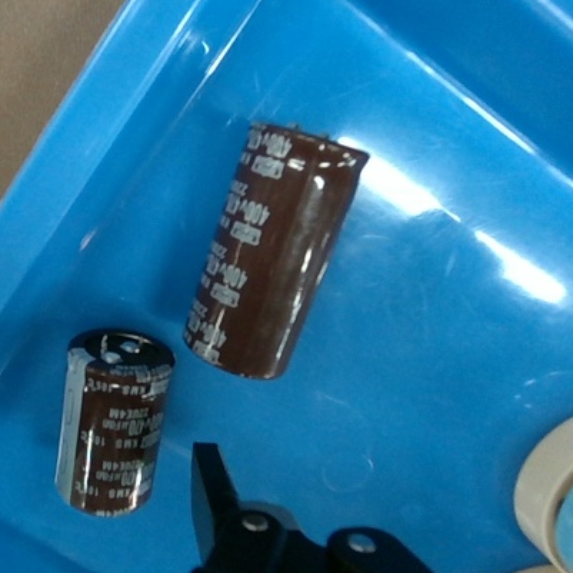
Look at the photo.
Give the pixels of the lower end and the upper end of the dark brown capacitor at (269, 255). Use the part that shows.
(232, 372) and (307, 133)
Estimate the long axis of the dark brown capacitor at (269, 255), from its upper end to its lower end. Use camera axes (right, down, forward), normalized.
(-0.30, 0.93, 0.24)
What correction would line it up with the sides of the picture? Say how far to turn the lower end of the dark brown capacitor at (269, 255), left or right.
Turn it 17 degrees right
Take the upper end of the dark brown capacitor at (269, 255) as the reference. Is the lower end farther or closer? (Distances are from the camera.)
Farther
